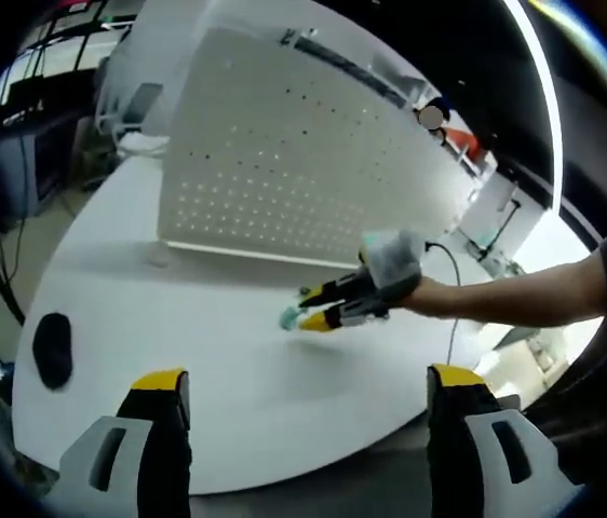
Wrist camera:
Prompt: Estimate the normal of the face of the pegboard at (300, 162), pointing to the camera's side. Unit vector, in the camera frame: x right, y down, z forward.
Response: (0.30, 0.67, -0.68)

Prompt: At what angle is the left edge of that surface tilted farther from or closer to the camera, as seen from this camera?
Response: Closer by 18°.

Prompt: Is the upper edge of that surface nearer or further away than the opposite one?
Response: Nearer.

